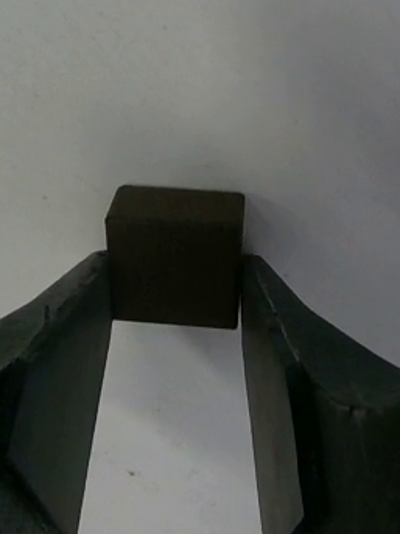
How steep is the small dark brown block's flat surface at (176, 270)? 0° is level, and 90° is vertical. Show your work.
Normal (right, down, forward): (-0.10, 0.59, -0.80)
Up: (-0.11, 0.62, -0.78)
Result: 2°
